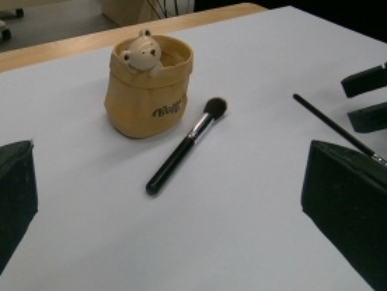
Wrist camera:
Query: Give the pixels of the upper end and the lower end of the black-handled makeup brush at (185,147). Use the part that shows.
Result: (222,99) and (148,193)
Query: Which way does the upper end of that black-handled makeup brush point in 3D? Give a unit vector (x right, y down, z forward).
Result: x=0.43, y=-0.57, z=0.70
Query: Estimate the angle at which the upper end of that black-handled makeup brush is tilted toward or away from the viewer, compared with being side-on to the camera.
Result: Away from the viewer by 45 degrees.
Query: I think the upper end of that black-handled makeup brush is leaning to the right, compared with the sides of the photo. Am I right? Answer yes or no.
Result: Yes.
